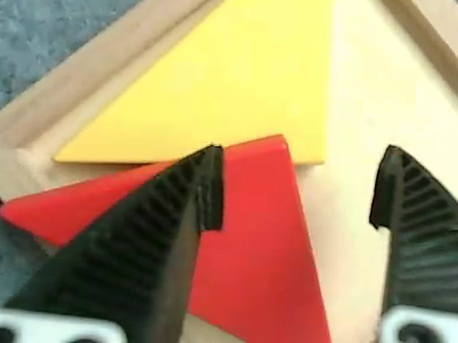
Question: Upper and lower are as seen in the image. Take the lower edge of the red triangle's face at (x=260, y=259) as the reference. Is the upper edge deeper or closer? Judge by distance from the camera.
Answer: Closer.

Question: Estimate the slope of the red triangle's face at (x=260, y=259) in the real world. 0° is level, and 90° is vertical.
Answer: 8 degrees.

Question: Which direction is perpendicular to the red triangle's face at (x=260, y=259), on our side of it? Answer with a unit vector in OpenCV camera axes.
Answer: (-0.02, 0.29, -0.96)

